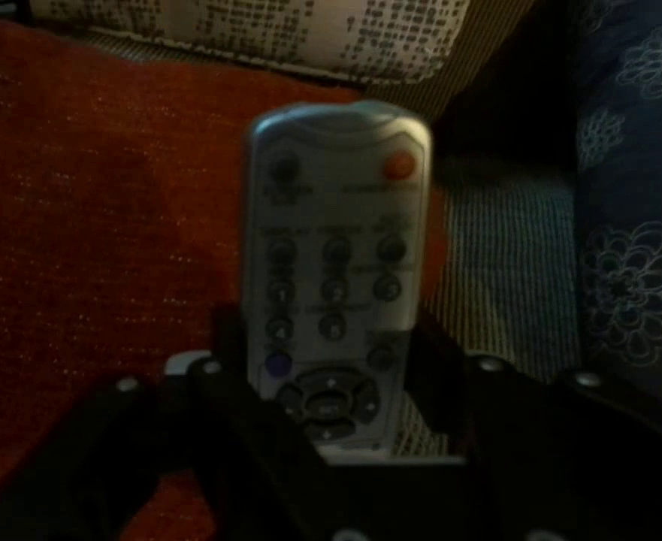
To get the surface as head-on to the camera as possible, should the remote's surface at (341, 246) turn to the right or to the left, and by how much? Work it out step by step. Normal (right, down, forward): [0.26, 0.34, -0.90]
Result: Turn it left by 17 degrees
